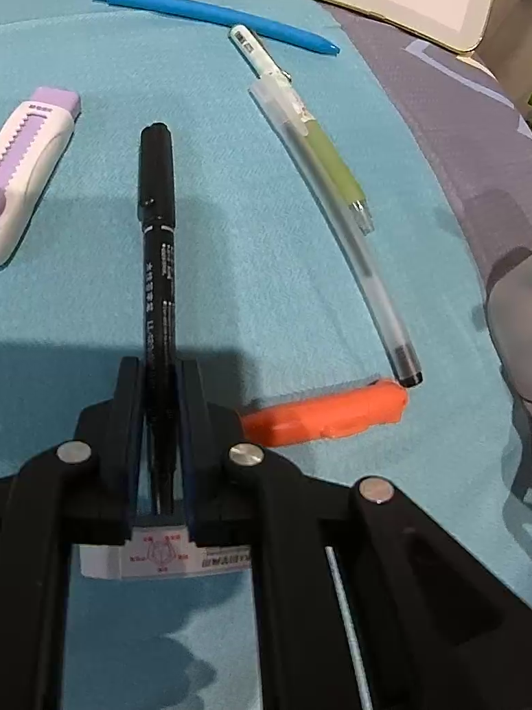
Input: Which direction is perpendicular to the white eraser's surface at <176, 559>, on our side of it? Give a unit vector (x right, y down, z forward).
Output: (0.30, -0.28, -0.91)
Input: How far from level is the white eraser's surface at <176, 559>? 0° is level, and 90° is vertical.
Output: 4°
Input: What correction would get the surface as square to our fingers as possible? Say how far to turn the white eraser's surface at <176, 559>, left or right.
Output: turn it left by 5°
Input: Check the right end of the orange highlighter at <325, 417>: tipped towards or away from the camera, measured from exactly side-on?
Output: away from the camera
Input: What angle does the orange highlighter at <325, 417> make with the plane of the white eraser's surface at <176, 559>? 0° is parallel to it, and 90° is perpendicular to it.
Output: 5°
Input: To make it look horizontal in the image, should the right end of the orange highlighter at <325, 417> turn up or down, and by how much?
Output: turn it down by 12°
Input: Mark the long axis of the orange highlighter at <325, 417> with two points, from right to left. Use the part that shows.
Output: <408, 396> and <241, 432>
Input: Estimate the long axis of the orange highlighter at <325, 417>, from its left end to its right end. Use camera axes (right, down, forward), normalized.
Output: (0.96, -0.13, 0.25)
